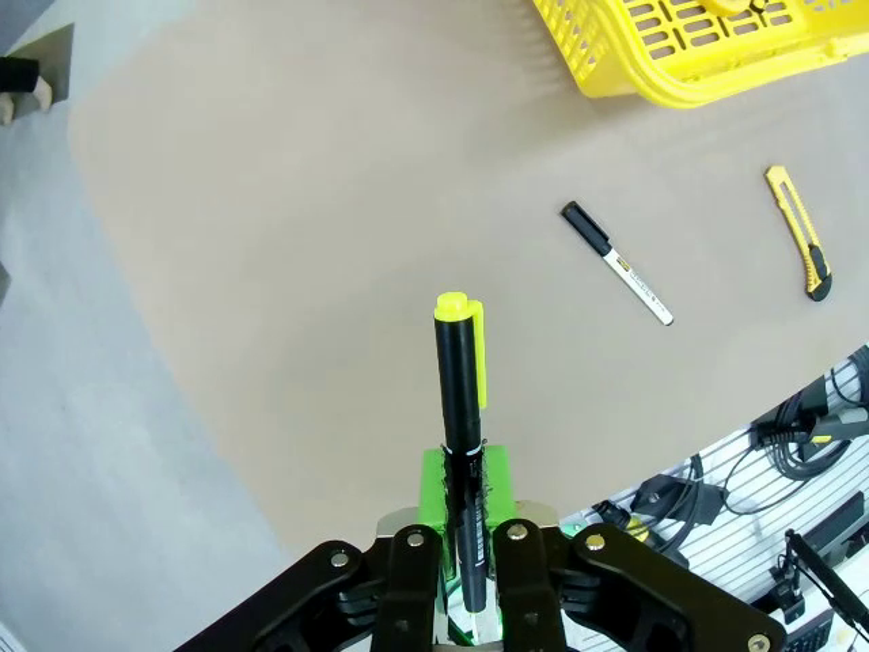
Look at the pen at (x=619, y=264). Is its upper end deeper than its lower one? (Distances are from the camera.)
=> no
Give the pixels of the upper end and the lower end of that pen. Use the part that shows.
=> (x=565, y=206) and (x=669, y=324)
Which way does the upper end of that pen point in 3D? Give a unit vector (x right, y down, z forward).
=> [-0.73, -0.66, -0.18]
